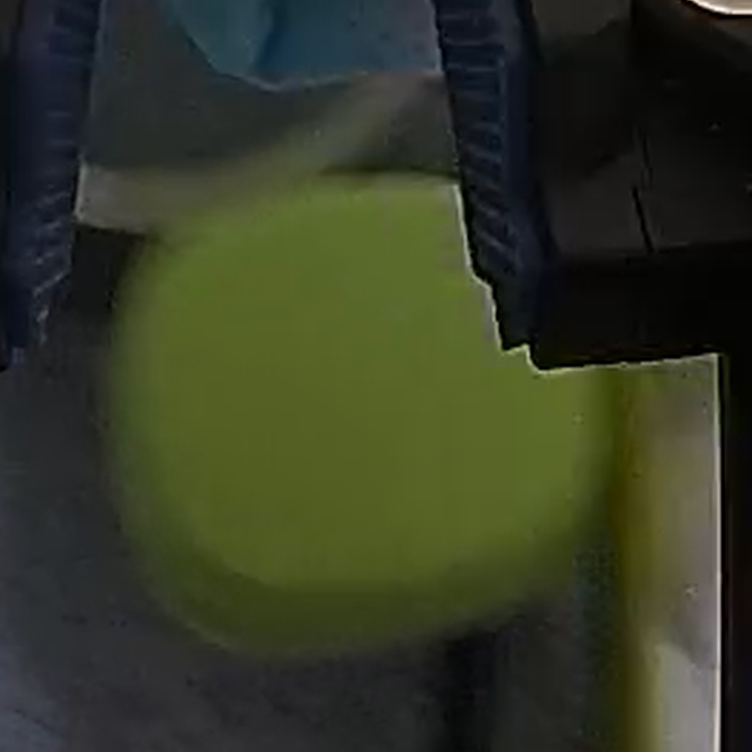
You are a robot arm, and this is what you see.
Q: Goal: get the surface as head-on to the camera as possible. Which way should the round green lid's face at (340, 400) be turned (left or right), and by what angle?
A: Turn it left by 3°.
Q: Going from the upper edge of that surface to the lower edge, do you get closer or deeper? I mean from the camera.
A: Closer.
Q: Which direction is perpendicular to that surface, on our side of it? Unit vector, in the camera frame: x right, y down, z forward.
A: (0.06, -0.28, -0.96)
